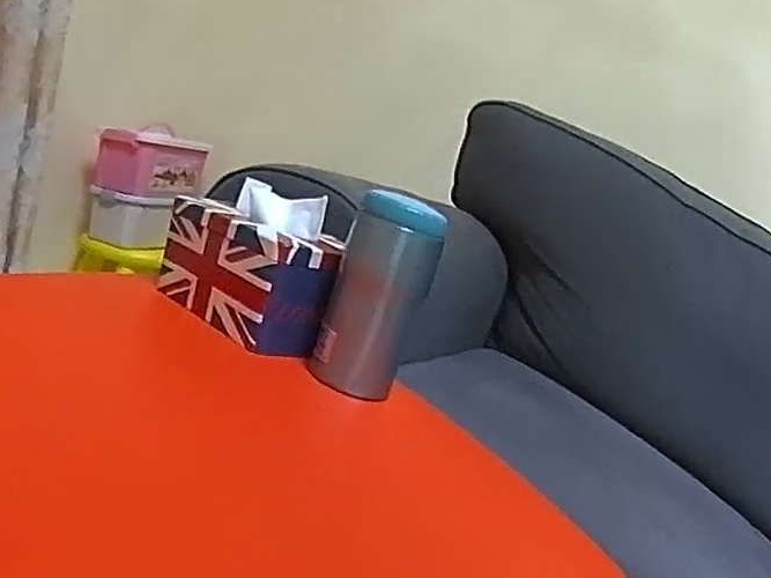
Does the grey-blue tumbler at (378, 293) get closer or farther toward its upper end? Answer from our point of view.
Closer.
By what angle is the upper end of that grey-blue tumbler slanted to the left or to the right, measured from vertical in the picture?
19° right.
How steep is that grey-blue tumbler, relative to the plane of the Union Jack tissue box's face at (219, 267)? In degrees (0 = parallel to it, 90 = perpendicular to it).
1°.
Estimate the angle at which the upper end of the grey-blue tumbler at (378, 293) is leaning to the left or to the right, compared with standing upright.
0°.
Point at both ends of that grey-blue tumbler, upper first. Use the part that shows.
(410, 196) and (343, 392)
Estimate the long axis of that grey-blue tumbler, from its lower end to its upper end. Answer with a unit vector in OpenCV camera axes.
x=0.34, y=-0.93, z=-0.17
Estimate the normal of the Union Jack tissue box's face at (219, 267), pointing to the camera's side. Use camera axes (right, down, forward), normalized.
x=-0.67, y=-0.10, z=-0.74
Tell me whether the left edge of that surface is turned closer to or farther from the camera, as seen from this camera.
Farther.
